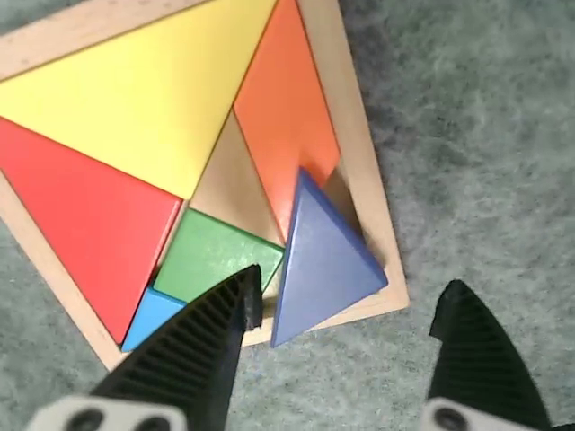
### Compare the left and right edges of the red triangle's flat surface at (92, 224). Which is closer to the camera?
Right.

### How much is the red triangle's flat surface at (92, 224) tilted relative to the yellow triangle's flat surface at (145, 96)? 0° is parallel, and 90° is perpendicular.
1°.

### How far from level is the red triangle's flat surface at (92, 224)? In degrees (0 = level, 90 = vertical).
1°.

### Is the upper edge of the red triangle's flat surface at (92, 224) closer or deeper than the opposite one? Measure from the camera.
Closer.

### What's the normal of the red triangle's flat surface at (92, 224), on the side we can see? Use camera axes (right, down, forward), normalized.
(-0.10, 0.44, -0.89)

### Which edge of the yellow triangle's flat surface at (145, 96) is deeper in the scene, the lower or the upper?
Lower.

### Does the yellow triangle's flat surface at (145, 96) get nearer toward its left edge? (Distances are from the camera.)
No.

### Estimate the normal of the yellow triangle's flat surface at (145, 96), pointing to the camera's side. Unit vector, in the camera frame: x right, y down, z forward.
(-0.10, 0.43, -0.90)

